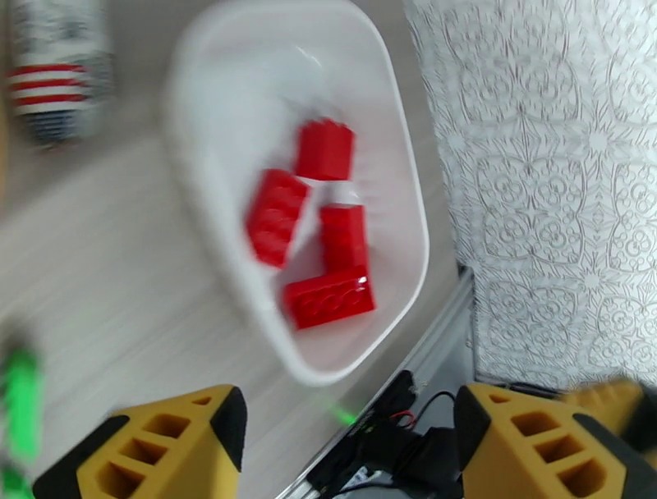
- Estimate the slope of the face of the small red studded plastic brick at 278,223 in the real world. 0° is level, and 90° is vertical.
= 13°
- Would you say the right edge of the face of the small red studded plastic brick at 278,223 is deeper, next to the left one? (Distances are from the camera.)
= Yes
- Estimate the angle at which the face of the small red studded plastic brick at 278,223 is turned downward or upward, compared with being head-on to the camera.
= 6° downward
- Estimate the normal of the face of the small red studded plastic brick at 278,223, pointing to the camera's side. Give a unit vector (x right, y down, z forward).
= [0.51, 0.16, -0.85]
